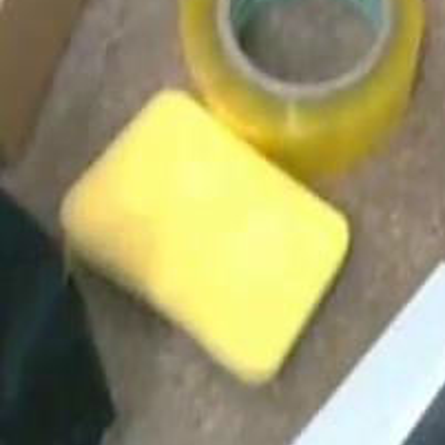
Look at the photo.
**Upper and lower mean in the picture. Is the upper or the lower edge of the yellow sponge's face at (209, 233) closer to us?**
Lower

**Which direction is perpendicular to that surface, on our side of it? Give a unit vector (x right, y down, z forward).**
x=-0.11, y=-0.30, z=-0.95

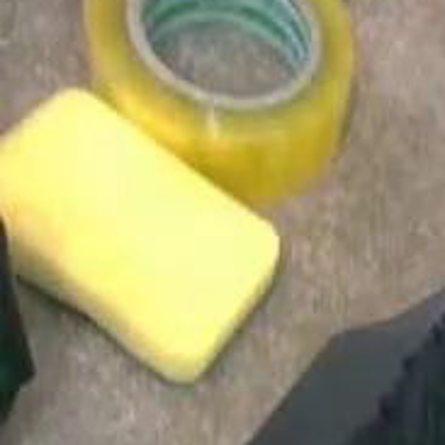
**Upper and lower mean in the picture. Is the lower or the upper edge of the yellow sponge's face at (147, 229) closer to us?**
Lower

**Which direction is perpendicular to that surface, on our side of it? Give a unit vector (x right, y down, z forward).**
x=0.05, y=-0.46, z=-0.89

